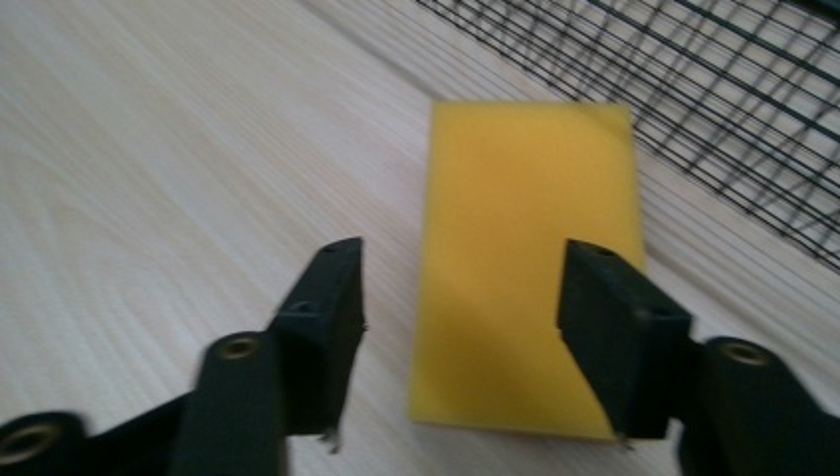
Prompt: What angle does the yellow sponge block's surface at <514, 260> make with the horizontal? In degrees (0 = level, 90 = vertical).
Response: 3°

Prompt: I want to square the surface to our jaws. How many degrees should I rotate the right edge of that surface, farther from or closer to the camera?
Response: Turn it 4° farther from the camera

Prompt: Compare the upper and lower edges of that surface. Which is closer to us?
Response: Lower

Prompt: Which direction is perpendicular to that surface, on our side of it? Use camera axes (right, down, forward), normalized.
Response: x=-0.06, y=-0.31, z=-0.95

